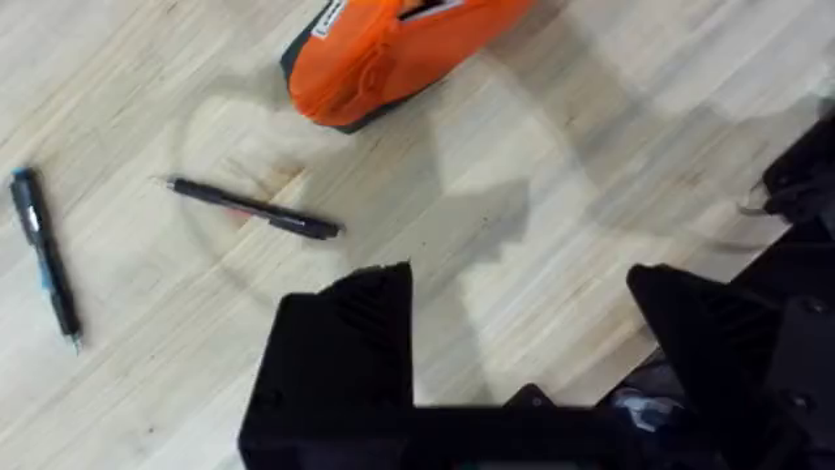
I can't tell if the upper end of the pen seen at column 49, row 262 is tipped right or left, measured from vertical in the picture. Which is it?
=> left
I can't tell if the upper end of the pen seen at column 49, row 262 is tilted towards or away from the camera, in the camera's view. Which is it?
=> towards the camera
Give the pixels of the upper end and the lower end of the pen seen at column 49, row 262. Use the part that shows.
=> column 17, row 169 and column 79, row 351
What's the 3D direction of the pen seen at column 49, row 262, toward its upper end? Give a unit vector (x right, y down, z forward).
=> [-0.14, -0.96, -0.23]
